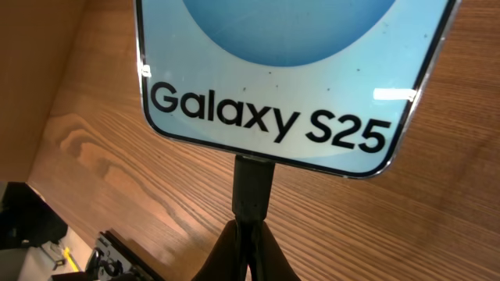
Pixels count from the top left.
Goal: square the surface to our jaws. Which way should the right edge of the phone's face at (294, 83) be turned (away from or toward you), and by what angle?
turn it away from me by 15°

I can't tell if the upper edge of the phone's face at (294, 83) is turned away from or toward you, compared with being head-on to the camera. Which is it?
toward

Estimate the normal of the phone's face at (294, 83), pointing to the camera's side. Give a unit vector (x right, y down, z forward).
(-0.25, 0.35, -0.90)

